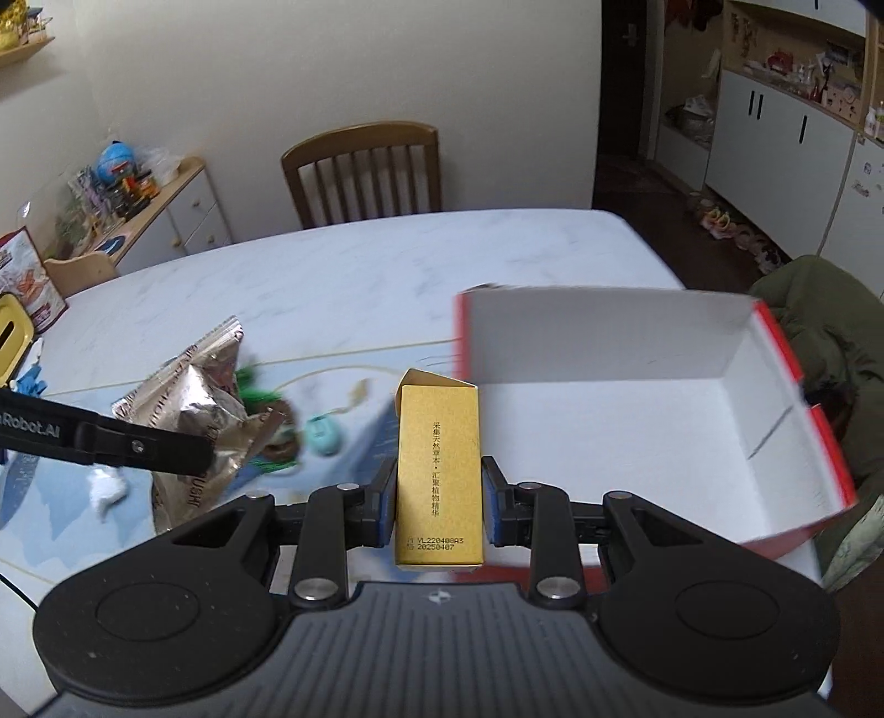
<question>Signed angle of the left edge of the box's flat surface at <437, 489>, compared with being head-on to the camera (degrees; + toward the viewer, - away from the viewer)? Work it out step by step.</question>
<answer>Normal (right, down, forward): [0.05, -0.47, -0.88]
Result: 2</answer>
